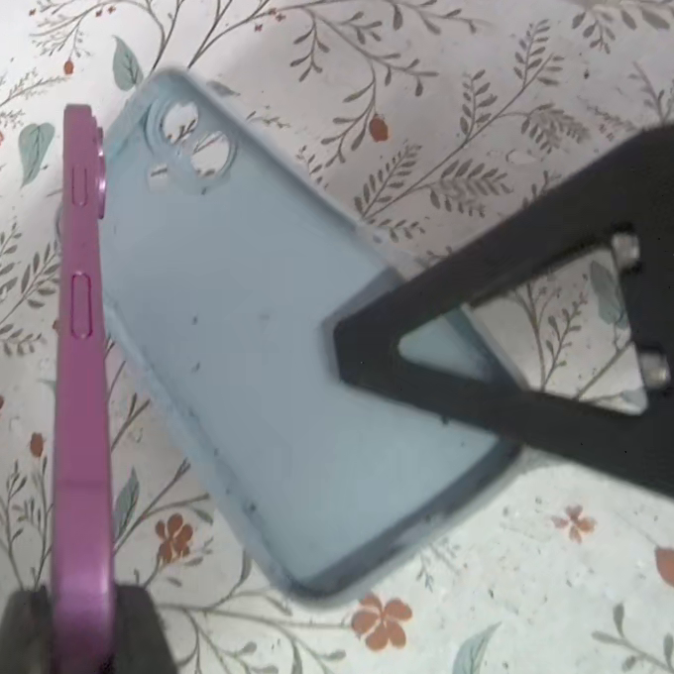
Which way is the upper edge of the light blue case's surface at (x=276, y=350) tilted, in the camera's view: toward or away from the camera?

Away from the camera

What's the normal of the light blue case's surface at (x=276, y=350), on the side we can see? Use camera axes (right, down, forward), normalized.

x=0.08, y=-0.17, z=-0.98

